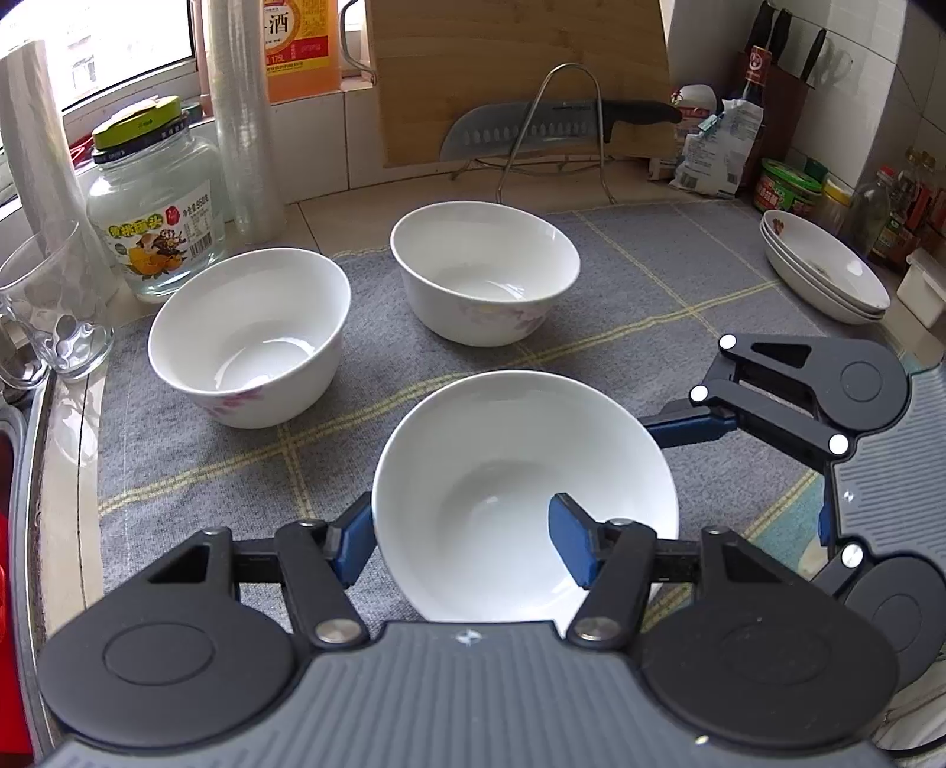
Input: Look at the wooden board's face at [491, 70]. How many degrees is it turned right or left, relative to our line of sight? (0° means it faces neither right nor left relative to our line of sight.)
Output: 30 degrees right
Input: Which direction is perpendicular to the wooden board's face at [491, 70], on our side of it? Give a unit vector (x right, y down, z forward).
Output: (0.45, 0.38, -0.81)
